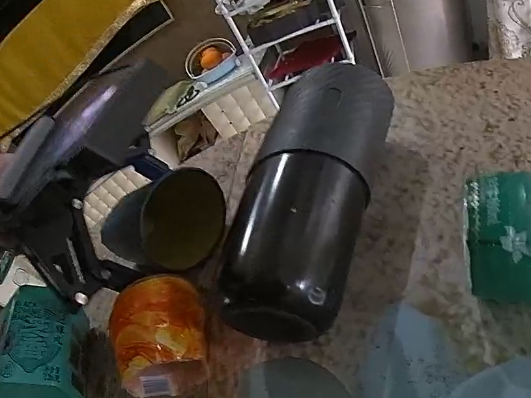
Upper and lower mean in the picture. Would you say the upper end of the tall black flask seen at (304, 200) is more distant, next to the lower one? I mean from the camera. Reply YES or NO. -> YES
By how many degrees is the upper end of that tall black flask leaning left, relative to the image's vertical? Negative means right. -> -18
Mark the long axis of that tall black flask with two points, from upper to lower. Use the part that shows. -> (356, 66) and (269, 341)
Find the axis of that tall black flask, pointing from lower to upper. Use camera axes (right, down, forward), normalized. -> [0.25, -0.82, 0.51]
